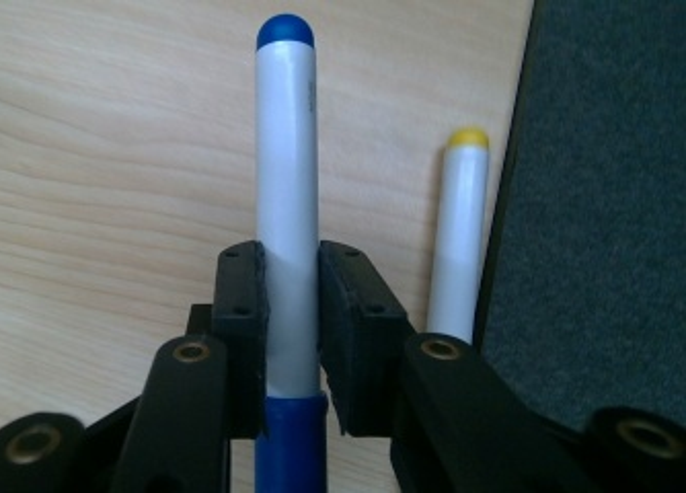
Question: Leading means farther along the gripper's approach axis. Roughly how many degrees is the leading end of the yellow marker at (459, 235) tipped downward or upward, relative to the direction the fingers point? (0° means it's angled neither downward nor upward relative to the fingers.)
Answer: Upward by 61 degrees

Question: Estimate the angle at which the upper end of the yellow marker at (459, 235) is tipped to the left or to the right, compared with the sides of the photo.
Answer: To the right by 5 degrees

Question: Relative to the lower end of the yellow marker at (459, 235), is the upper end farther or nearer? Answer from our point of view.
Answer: Farther

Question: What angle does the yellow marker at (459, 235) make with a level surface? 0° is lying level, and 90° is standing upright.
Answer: 1 degree

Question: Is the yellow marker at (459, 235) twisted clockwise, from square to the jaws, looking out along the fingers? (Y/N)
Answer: Y

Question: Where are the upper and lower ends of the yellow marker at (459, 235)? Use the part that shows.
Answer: (469, 128) and (450, 339)

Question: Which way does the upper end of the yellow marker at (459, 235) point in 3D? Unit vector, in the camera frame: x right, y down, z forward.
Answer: (0.13, -0.97, 0.22)

